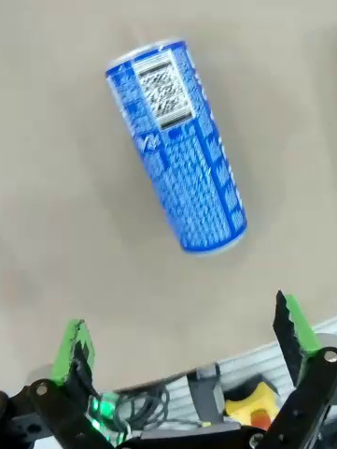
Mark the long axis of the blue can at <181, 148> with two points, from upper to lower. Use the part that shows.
<142, 47> and <217, 250>
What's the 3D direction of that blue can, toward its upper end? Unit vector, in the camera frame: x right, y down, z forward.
(-0.35, -0.84, -0.41)
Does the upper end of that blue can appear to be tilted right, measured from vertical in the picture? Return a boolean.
False
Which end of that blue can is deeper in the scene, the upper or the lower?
The lower end
